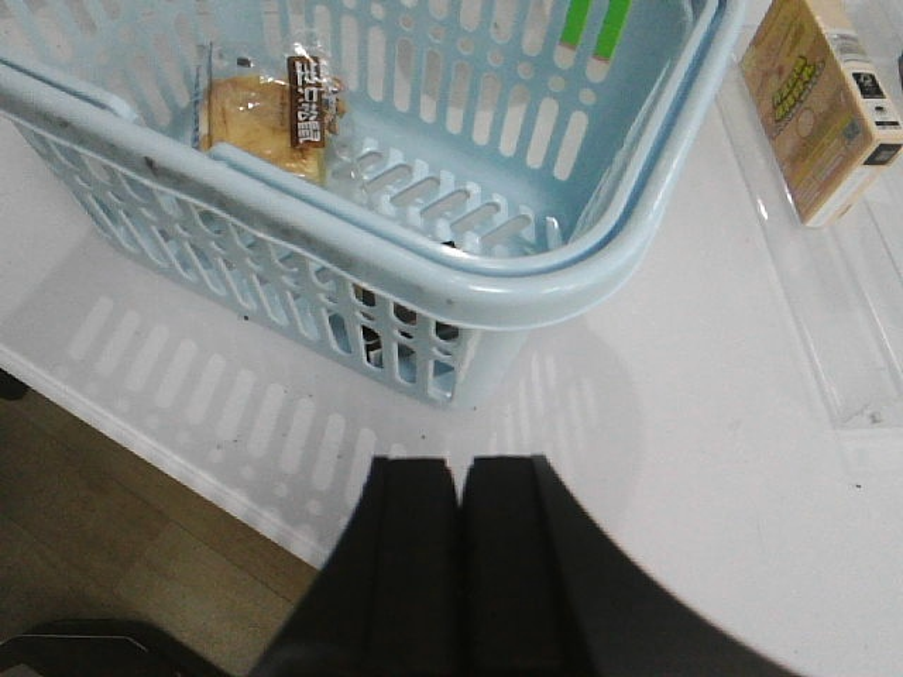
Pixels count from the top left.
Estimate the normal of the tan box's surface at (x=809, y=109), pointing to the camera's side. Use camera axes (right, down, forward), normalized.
[-0.99, 0.03, -0.14]

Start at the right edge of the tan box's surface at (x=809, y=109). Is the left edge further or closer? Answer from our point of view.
further

